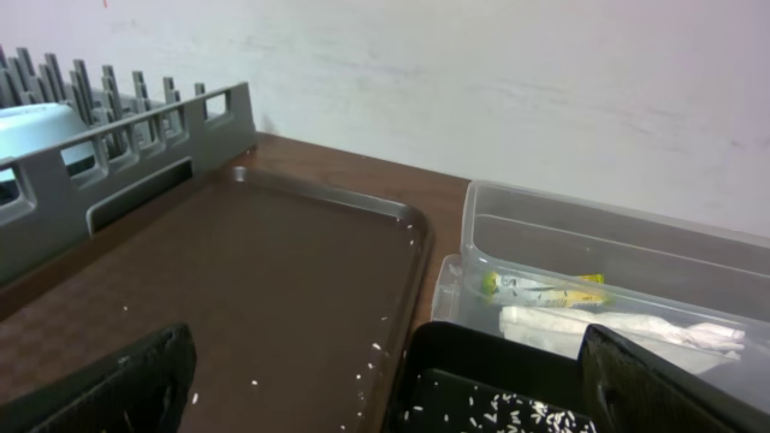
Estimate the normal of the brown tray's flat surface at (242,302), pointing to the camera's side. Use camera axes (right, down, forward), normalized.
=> x=0.13, y=-0.85, z=-0.51
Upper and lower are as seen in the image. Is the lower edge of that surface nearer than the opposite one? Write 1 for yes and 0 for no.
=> 1
